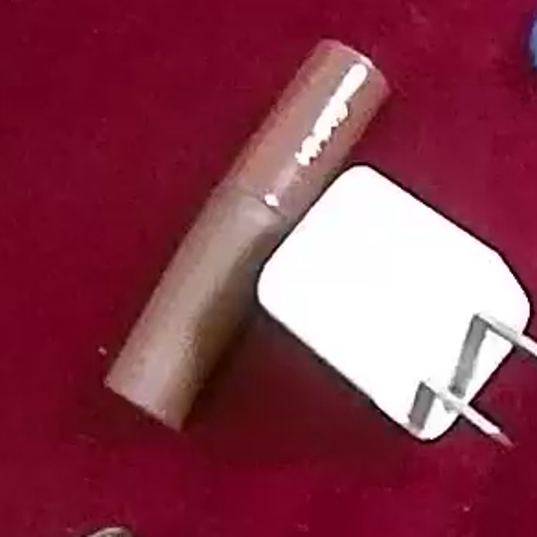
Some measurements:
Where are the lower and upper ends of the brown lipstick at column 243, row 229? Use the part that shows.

column 137, row 411 and column 362, row 53

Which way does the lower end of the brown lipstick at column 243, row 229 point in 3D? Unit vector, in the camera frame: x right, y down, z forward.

[-0.52, 0.83, -0.18]

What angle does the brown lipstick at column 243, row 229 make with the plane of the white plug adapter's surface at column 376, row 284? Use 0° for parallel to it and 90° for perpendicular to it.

7 deg

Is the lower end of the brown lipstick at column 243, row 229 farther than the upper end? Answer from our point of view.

no

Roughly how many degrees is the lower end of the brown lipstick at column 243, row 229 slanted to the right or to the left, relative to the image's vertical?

32 deg to the left

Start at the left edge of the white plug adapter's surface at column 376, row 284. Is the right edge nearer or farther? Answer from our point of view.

nearer

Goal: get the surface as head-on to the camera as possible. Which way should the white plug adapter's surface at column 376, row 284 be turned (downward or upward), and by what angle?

turn it 19 deg downward

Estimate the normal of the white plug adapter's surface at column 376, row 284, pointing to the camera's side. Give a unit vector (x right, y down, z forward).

[-0.45, -0.32, -0.83]

